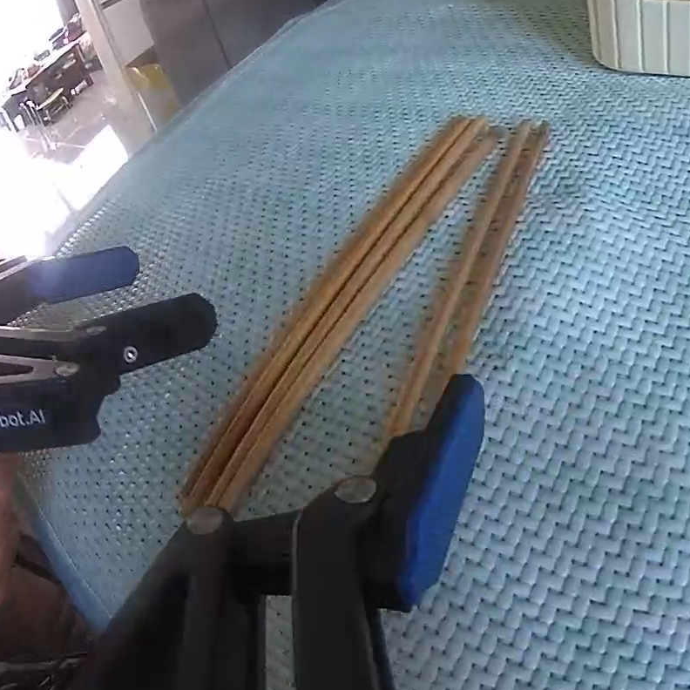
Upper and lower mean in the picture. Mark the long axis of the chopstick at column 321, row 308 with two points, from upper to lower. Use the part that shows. column 480, row 117 and column 186, row 512
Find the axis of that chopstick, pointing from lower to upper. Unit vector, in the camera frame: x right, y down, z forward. x=0.56, y=-0.78, z=0.29
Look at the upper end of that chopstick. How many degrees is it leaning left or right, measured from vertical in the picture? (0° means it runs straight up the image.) right by 37°
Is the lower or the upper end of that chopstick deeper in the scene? upper
